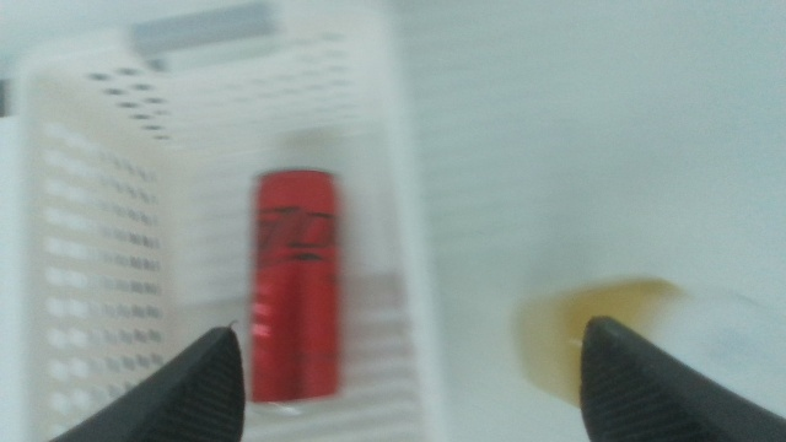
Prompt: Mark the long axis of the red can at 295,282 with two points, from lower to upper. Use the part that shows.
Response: 295,400 and 294,170

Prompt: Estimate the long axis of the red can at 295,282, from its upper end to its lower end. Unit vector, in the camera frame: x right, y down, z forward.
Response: [0.05, 0.95, -0.29]

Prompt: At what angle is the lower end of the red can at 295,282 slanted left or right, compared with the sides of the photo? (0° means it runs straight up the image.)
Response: 0 deg

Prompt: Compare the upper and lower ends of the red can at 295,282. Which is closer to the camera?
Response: Lower

